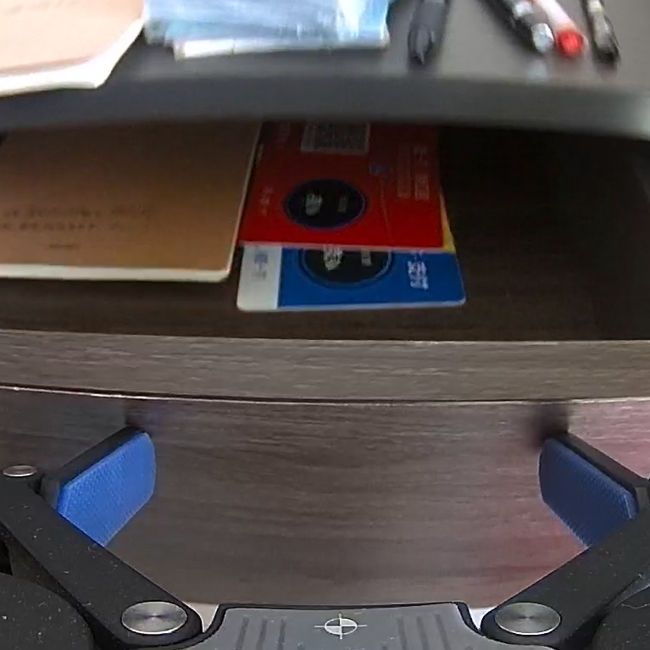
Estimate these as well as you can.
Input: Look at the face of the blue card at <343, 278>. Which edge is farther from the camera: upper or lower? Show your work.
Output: Normal (right, down, forward): (-0.02, -0.64, -0.77)
Result: The upper edge.
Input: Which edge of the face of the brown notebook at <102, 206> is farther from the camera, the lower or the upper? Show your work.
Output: Normal (right, down, forward): (0.00, -0.65, -0.76)
Result: The upper edge.
